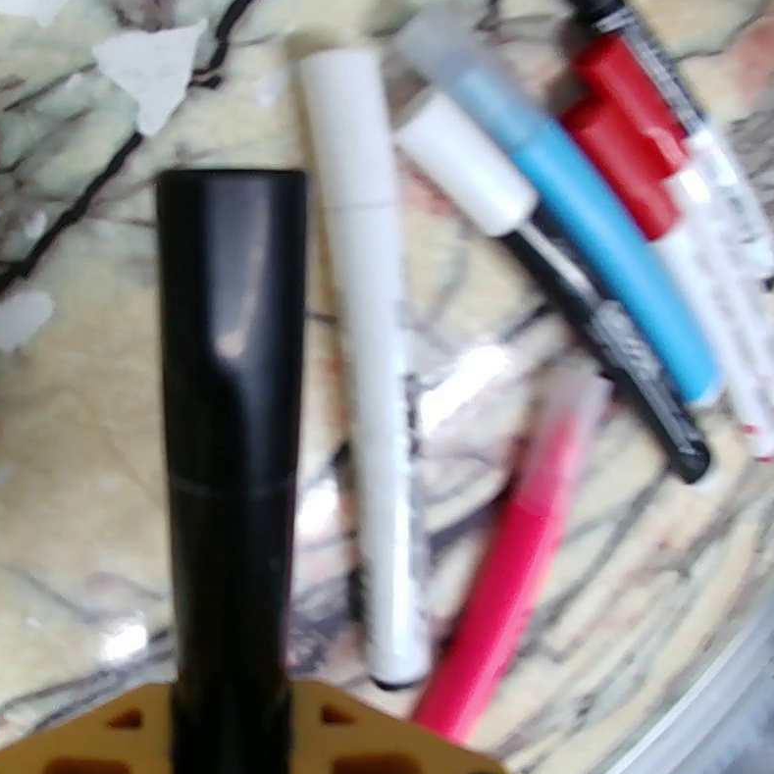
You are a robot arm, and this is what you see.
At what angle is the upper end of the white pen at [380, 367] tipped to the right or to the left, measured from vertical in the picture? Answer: 5° left.
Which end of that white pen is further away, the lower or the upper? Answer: Lower.
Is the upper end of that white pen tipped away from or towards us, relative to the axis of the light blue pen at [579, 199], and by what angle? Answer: 11° away.
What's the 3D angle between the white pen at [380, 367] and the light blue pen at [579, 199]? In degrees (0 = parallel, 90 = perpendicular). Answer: 43°.
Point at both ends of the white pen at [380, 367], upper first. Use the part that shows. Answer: [338, 49] and [394, 688]
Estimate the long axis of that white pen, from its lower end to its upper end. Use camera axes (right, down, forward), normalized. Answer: x=-0.08, y=-0.97, z=-0.23
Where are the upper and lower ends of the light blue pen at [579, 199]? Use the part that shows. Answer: [413, 18] and [714, 402]
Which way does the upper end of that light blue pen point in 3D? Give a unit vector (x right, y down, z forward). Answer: x=-0.68, y=-0.60, z=-0.42
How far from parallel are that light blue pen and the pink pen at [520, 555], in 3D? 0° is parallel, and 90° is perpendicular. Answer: 66°.
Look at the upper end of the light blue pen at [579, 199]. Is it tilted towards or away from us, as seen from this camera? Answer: Towards.
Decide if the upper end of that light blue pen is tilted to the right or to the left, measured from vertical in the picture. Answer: Left.
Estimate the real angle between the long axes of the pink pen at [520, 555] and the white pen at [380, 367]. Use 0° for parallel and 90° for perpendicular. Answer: 24°.
